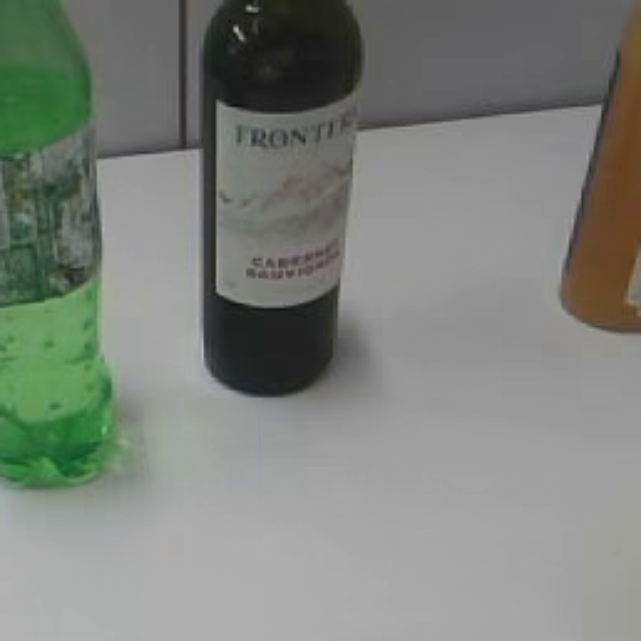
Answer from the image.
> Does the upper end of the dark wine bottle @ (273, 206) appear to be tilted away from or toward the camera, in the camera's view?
toward
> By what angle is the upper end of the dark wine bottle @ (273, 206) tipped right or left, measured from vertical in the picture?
2 degrees right
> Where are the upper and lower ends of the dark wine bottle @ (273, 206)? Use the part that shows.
(279, 0) and (267, 393)
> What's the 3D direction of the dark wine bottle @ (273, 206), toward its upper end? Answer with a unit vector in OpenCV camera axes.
[0.04, -0.76, -0.65]
